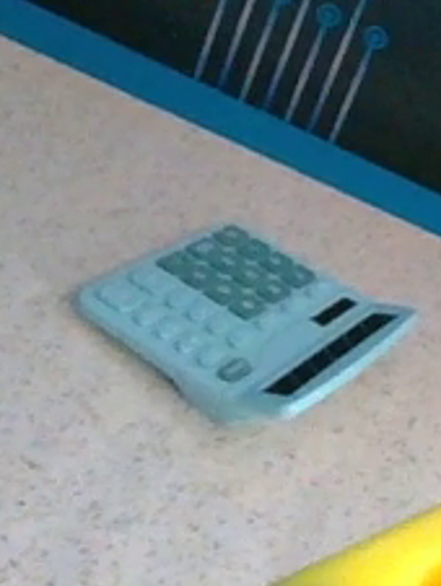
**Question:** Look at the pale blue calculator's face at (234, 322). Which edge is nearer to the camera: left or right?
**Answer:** the left edge

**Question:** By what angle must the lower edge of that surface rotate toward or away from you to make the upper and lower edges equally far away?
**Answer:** turn it 51° away from me

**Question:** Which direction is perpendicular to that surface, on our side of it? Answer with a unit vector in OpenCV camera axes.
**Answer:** (0.12, -0.79, -0.61)

